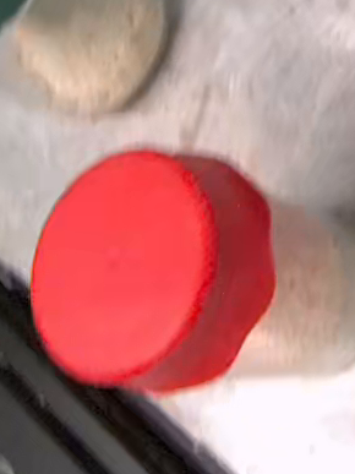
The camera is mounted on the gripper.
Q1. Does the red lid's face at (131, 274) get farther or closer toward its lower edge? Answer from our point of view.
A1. Closer

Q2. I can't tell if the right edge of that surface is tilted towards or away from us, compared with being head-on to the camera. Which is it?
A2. Towards

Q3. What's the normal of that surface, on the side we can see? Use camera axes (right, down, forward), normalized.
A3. (-0.57, -0.15, -0.81)

